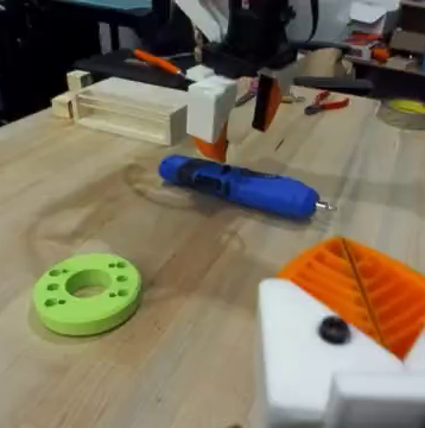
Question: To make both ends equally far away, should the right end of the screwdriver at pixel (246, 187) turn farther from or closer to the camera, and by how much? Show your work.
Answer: Ends: right (333, 210); left (159, 164)
Axis, left to right (right, down, forward): x=0.88, y=0.26, z=-0.41
Result: Turn it farther from the camera by 22°

